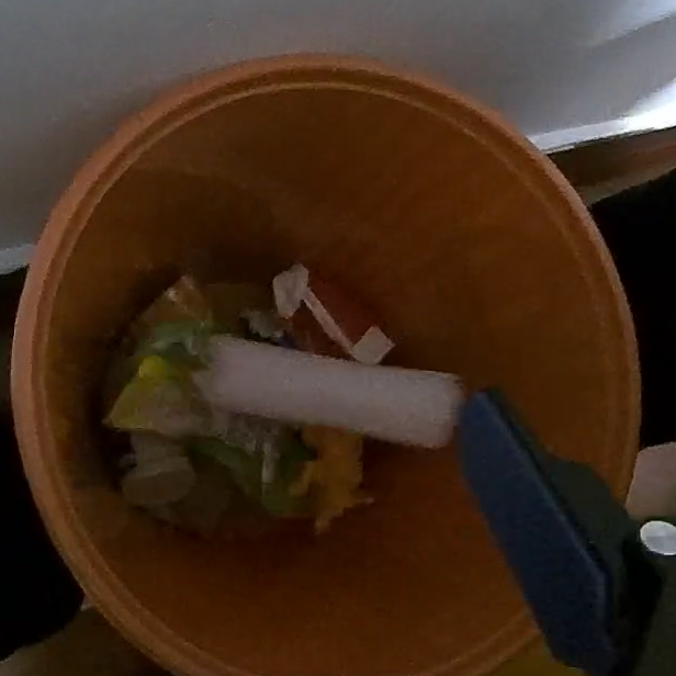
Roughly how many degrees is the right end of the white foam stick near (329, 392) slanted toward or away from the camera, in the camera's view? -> toward the camera by 1 degree
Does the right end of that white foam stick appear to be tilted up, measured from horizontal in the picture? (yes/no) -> no
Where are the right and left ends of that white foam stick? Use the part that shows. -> (460, 414) and (197, 367)
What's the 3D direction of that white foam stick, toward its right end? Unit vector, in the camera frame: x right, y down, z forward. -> (0.98, 0.17, -0.02)
